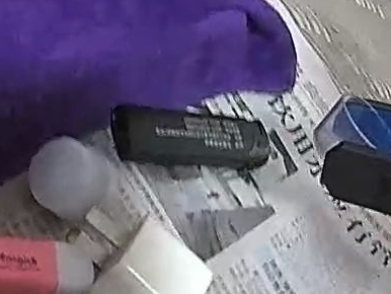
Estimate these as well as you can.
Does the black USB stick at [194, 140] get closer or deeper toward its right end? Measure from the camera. Deeper.
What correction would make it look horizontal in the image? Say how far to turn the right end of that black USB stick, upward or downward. Turn it 5° up.
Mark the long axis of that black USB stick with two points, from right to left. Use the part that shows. [275, 147] and [111, 134]
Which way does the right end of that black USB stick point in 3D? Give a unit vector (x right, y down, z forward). x=0.75, y=0.05, z=0.66
